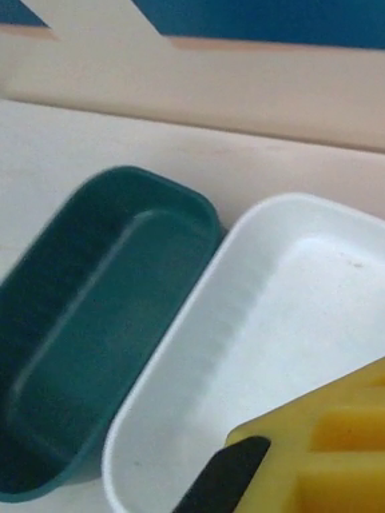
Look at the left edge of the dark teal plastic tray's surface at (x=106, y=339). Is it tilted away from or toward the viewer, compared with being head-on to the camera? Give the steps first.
Normal (right, down, forward): (-0.52, -0.36, -0.78)
Result: Away from the viewer.
